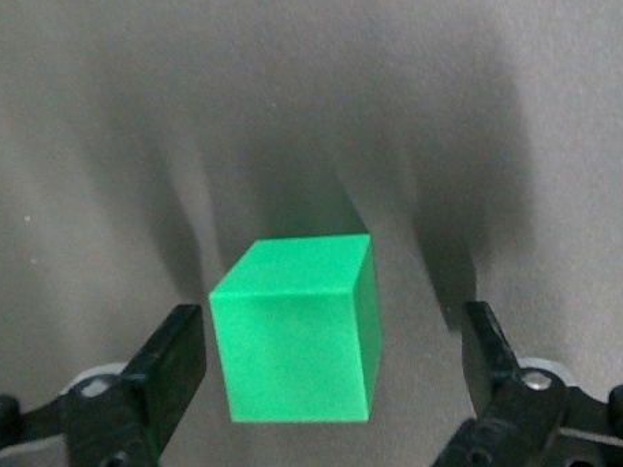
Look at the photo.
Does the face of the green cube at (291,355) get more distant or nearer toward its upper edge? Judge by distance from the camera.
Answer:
Nearer.
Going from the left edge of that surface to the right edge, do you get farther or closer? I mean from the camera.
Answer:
Closer.
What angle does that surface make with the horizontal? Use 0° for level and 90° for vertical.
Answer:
1 degree.
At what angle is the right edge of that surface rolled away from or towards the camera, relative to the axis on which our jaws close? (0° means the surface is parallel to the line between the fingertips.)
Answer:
6 degrees towards the camera.
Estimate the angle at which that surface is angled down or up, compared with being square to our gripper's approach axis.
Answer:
3 degrees down.
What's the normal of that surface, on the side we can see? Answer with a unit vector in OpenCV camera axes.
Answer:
[-0.21, 0.30, -0.93]
